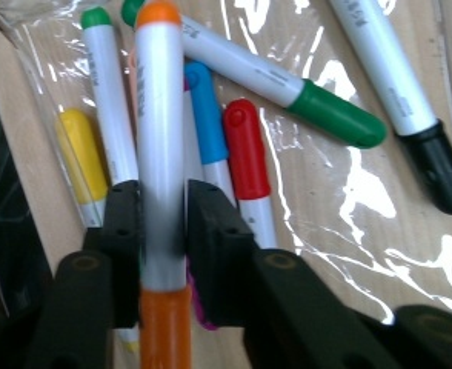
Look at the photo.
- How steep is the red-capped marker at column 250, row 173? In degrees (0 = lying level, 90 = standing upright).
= 7 degrees
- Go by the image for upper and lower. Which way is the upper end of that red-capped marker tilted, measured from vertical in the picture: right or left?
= left
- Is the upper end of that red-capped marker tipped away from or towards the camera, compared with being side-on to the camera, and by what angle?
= 6 degrees towards the camera
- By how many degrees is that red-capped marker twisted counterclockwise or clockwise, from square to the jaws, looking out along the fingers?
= 12 degrees counterclockwise
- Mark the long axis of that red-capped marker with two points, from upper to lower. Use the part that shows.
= column 237, row 100 and column 264, row 248
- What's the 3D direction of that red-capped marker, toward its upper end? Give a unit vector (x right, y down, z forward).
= x=-0.18, y=-0.98, z=-0.11
